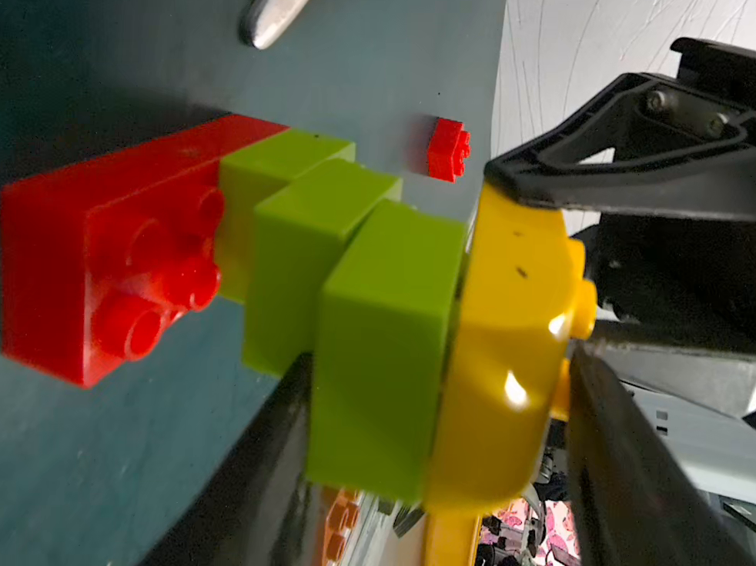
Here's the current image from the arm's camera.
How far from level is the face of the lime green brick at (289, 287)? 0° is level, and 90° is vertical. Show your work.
Normal (right, down, forward): (-0.31, 0.44, -0.84)
Up: (0.93, 0.26, -0.27)
Result: 87°
